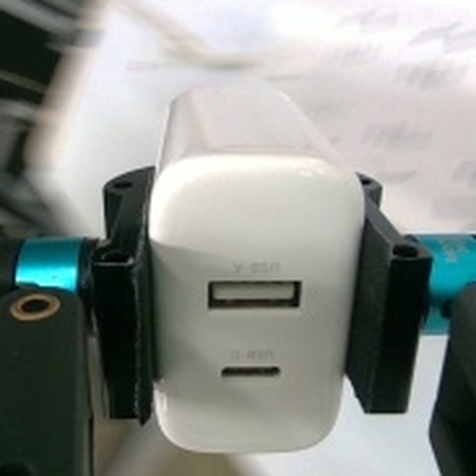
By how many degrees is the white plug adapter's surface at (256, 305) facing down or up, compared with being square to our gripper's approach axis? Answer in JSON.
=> {"direction": "down", "degrees": 2}
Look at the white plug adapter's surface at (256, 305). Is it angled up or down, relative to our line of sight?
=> Down
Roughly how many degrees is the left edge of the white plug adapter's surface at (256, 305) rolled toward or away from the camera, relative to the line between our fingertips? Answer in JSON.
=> {"direction": "away", "degrees": 1}
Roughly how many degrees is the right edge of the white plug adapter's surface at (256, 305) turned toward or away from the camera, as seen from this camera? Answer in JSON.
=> {"direction": "away", "degrees": 7}
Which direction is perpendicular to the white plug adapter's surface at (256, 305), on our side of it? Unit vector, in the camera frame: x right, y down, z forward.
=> x=0.08, y=0.37, z=-0.93
